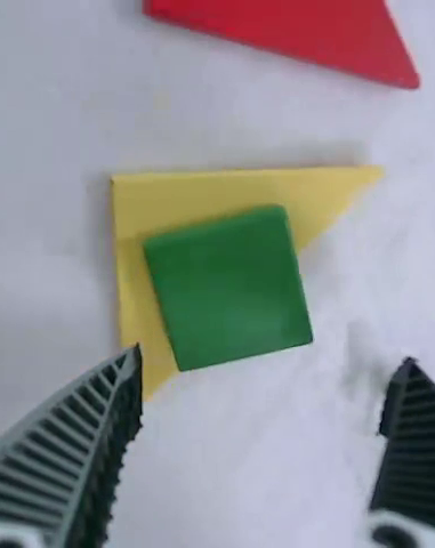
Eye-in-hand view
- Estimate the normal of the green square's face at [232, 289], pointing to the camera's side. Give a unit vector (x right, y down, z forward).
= x=0.00, y=0.28, z=-0.96
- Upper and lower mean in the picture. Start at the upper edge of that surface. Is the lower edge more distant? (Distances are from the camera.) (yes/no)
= yes
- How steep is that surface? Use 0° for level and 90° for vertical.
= 1 degree
